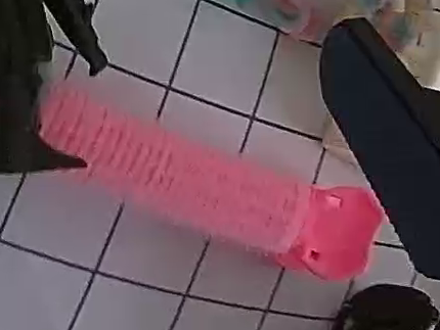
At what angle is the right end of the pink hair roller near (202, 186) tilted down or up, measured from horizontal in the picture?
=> Down by 24 degrees
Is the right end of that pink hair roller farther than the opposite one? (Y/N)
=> Y
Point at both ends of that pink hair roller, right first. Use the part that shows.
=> (371, 254) and (37, 103)
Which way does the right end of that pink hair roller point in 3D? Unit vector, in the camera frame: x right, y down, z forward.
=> (0.82, 0.42, 0.38)
